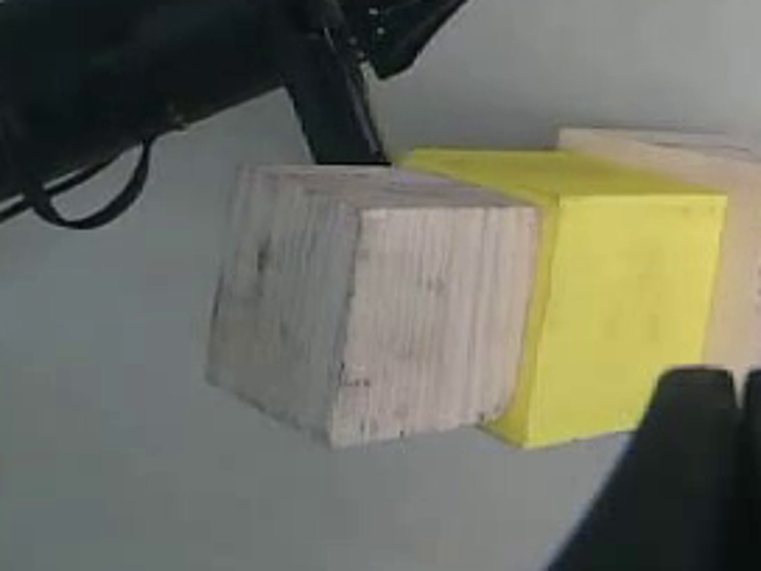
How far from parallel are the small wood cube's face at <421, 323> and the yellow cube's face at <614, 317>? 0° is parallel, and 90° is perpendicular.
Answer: 3 degrees
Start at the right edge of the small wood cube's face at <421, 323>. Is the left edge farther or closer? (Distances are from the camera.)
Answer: closer
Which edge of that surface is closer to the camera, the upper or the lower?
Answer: the upper edge
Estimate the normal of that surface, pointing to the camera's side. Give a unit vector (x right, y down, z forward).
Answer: x=0.57, y=0.17, z=-0.80
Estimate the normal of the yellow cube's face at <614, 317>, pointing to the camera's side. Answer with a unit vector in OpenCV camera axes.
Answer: x=0.59, y=0.13, z=-0.80
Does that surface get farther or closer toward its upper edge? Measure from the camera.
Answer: closer
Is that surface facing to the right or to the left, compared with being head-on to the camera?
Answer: to the right
